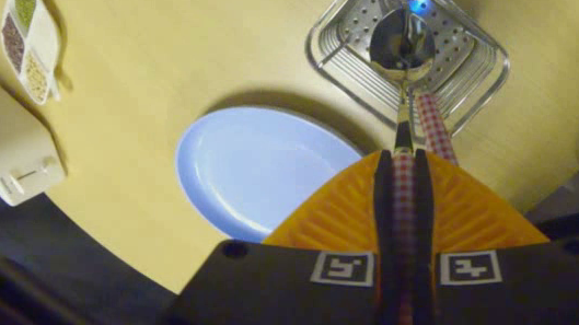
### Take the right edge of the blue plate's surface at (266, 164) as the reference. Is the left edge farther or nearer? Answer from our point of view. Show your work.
Normal (right, down, forward): [-0.22, 0.54, -0.82]
Result: farther

